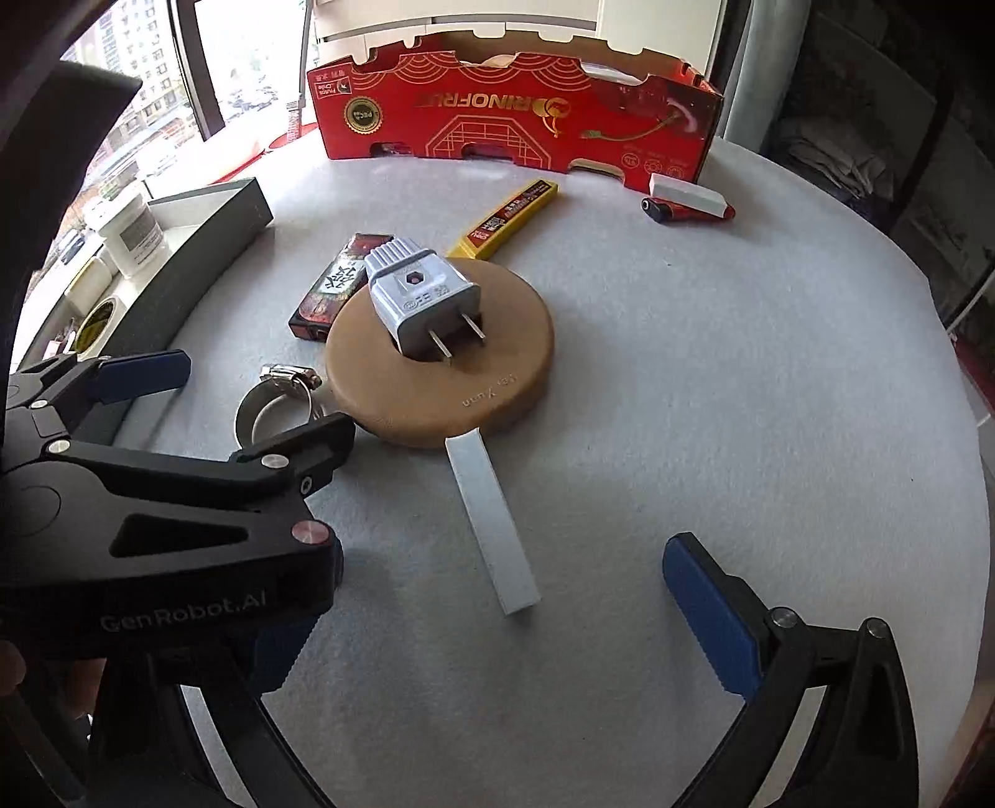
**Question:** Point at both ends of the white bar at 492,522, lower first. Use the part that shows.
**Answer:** 523,609 and 461,433

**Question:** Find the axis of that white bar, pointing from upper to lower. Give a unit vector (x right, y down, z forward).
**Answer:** x=0.33, y=0.83, z=-0.46

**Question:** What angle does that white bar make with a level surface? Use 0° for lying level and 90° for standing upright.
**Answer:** 1 degree

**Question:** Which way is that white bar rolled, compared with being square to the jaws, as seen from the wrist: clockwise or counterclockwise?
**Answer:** CCW

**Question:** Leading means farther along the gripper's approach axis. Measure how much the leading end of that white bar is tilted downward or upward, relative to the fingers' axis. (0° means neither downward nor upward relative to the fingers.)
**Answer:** up by 49 degrees

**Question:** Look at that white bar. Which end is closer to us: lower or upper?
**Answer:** lower

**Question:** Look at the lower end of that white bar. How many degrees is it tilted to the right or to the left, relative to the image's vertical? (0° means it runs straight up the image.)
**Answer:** right by 20 degrees

